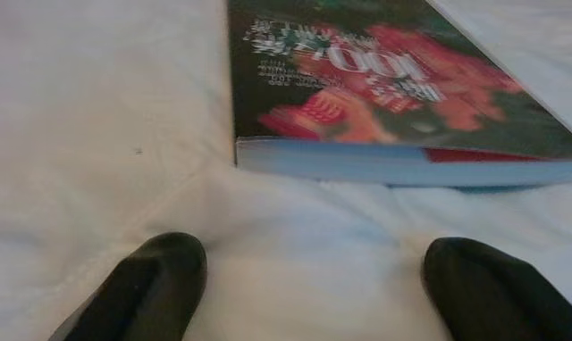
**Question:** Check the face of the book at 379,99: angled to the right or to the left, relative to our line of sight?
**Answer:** Right

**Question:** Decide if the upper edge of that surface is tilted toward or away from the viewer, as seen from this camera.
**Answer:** Away

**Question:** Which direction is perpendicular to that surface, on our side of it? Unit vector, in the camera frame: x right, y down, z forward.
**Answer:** (0.12, -0.76, -0.64)

